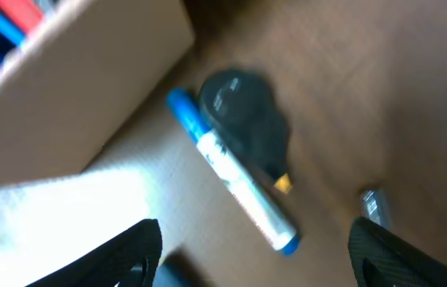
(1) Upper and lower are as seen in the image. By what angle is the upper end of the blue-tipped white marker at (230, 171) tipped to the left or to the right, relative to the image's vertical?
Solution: 38 deg left.
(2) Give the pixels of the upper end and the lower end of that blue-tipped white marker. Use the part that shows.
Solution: (168, 92) and (294, 251)
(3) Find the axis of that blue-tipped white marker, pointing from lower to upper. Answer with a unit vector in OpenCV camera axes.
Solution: x=-0.62, y=-0.79, z=0.05
